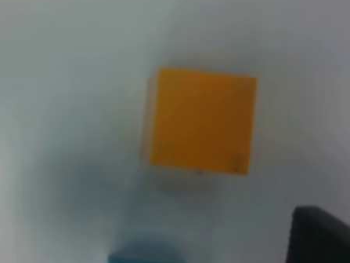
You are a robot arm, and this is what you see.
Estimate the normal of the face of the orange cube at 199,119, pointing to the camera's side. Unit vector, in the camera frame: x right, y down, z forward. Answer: x=0.18, y=-0.03, z=-0.98
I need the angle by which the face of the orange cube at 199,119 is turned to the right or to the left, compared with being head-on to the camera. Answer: 13° to the right
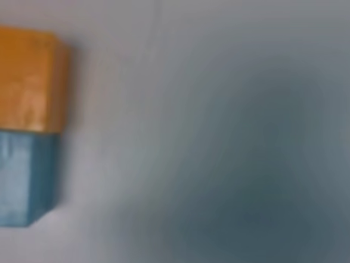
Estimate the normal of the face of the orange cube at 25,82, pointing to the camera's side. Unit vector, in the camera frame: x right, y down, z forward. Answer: x=0.09, y=-0.04, z=-1.00
